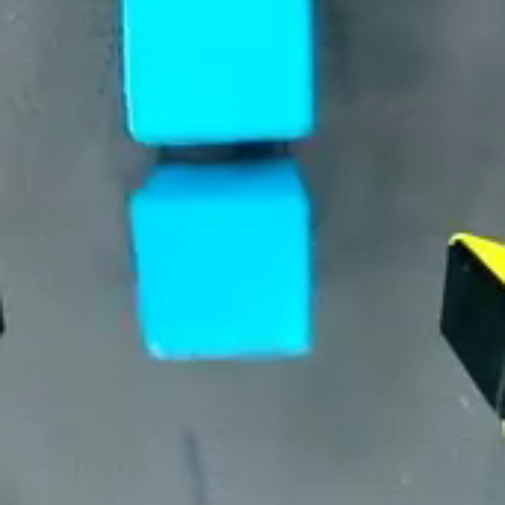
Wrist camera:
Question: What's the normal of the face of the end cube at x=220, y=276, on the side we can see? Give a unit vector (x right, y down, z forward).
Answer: (0.00, 0.35, -0.94)

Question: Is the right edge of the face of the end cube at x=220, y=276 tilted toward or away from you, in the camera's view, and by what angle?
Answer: toward me by 3°

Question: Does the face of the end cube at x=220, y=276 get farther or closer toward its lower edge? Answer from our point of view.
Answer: farther

